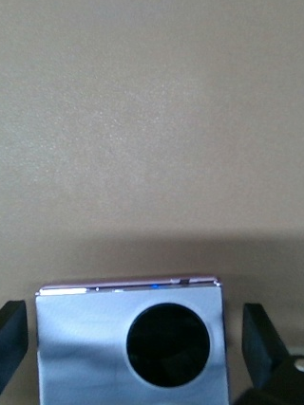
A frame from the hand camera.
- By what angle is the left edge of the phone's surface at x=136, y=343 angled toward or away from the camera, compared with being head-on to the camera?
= 5 degrees away
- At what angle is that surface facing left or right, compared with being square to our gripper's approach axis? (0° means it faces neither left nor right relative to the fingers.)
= 1 degree left
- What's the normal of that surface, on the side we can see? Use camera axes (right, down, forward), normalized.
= [-0.04, -0.07, -1.00]
